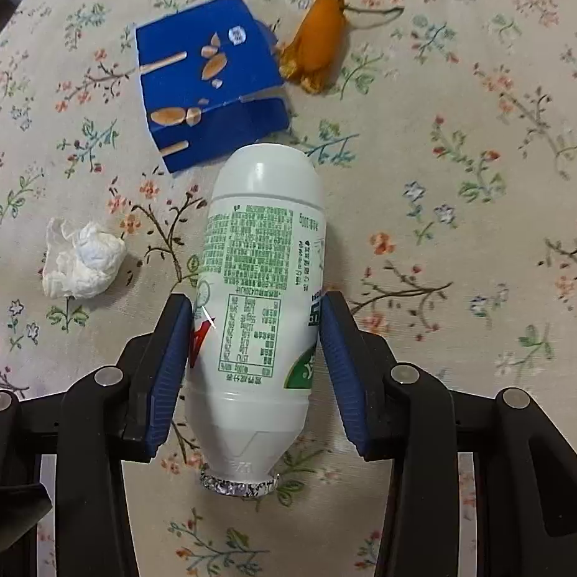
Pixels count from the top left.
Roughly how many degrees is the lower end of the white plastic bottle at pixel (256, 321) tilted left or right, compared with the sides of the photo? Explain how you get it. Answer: Ends: lower (236, 495); upper (274, 144)
Result: Left by 6 degrees
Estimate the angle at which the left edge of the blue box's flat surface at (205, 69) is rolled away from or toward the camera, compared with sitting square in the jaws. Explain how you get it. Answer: Normal (right, down, forward): (-0.08, -0.19, -0.98)
Line between the fingertips: (1.00, -0.01, 0.08)
Result: Away from the camera by 9 degrees
